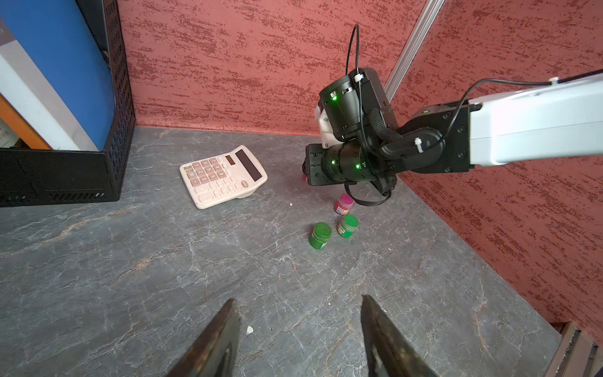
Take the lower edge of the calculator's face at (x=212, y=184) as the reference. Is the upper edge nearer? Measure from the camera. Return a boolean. False
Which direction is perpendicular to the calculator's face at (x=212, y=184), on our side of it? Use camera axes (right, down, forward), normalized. x=0.19, y=-0.70, z=-0.69
